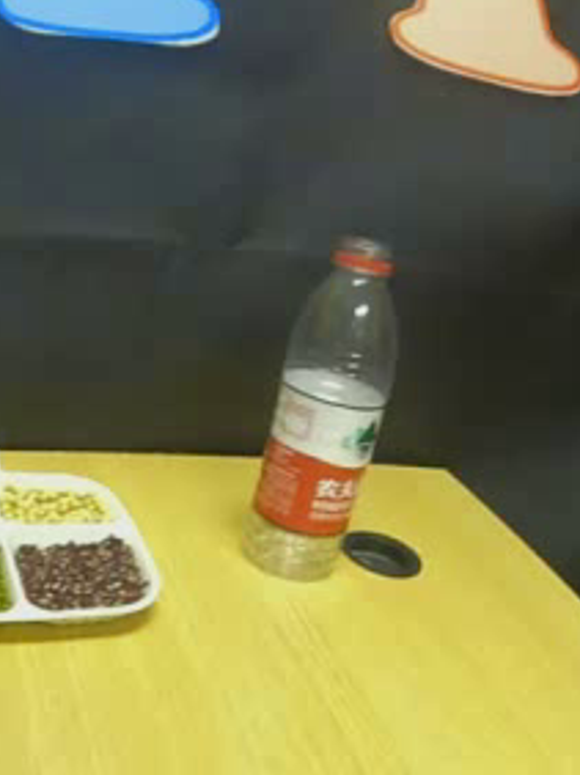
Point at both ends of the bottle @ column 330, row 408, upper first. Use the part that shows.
column 365, row 239 and column 284, row 576
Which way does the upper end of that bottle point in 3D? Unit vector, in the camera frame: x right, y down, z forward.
(0.22, -0.97, -0.07)
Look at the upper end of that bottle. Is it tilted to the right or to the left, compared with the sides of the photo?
right
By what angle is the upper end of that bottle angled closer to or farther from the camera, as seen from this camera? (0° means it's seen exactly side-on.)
5 degrees closer
